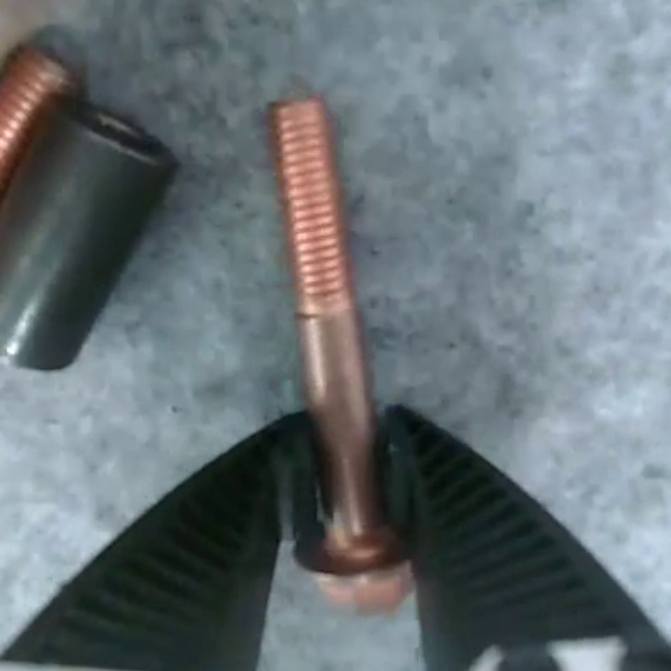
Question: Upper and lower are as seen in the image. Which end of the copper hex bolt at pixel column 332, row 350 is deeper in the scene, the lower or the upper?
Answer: lower

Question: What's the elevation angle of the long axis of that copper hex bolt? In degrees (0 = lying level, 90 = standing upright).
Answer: 5 deg

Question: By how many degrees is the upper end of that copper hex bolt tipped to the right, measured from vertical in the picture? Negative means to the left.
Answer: -9

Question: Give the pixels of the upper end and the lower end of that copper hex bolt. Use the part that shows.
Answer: column 294, row 100 and column 370, row 610

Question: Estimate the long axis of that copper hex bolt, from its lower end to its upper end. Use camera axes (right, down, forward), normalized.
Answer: [-0.14, -0.97, -0.20]

